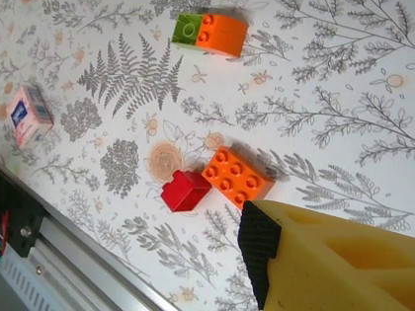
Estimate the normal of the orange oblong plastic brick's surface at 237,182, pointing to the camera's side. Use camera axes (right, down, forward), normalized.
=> [-0.47, -0.07, -0.88]
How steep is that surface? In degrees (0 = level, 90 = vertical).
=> 2°.
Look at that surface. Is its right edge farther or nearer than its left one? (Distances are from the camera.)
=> Nearer.
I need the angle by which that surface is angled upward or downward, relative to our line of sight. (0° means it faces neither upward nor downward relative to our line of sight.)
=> 1° up.
